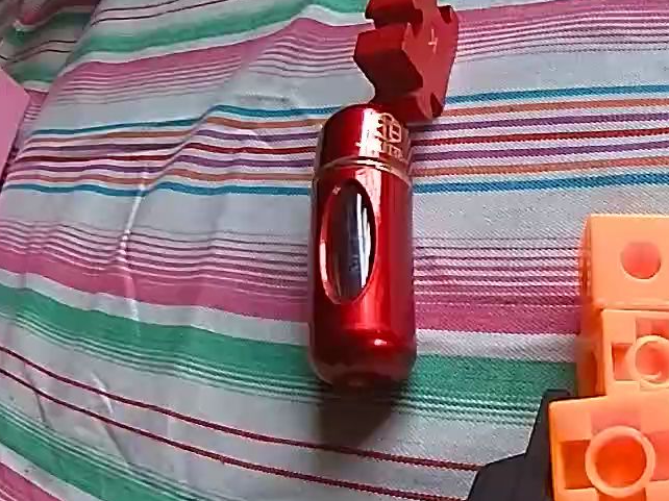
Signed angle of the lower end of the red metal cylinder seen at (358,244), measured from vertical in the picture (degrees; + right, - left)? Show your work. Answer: Ends: lower (361,383); upper (364,105)
Result: -1
